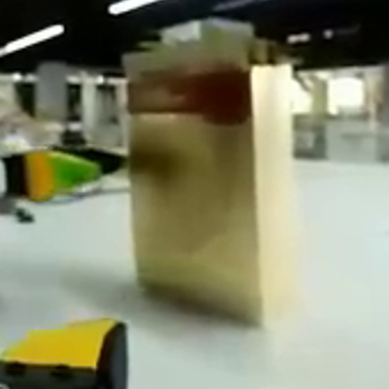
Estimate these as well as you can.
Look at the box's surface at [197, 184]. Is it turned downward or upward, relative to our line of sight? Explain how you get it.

Normal (right, down, forward): x=-0.73, y=0.17, z=-0.67
Result: down

